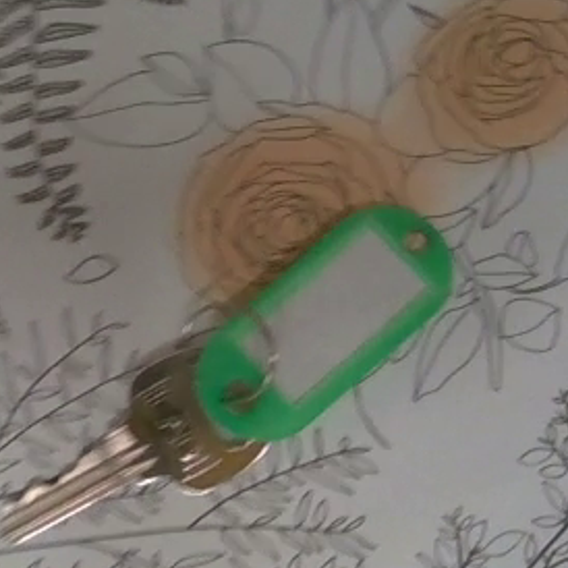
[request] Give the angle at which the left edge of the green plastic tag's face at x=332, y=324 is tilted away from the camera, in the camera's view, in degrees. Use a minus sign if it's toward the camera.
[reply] -11
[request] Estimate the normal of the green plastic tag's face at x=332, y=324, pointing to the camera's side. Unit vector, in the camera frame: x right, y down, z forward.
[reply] [0.14, -0.10, -0.99]
